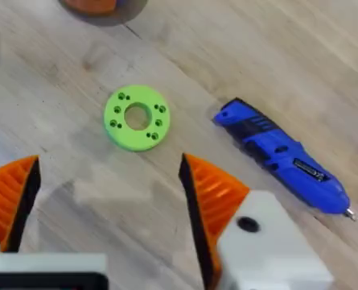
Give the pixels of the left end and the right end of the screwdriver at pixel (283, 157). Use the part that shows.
(225, 104) and (353, 221)
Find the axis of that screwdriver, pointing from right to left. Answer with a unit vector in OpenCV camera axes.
[-0.71, -0.70, -0.10]
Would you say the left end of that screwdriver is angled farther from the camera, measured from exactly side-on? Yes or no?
no
